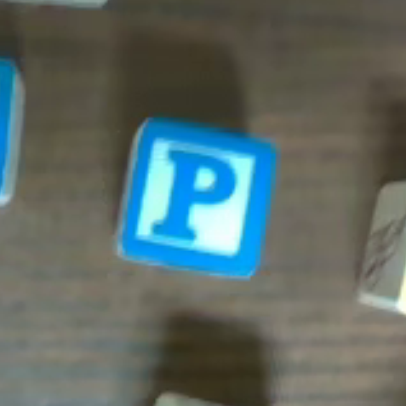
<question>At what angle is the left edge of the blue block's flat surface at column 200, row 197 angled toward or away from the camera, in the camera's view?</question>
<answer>7° toward</answer>
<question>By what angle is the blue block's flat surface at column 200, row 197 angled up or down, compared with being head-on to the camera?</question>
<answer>2° up</answer>
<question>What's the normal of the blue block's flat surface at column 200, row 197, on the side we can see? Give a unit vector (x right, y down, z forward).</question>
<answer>(0.13, -0.03, -0.99)</answer>
